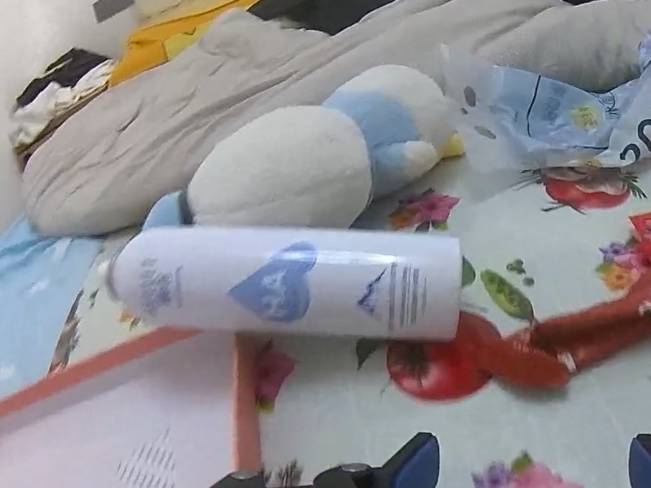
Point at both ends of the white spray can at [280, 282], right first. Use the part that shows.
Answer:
[460, 297] and [105, 269]
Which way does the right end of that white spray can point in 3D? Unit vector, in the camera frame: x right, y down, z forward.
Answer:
(0.98, 0.09, -0.19)
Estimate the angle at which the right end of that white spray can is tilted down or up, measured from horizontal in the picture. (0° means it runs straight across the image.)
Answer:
5° down
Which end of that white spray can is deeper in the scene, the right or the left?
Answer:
The left end
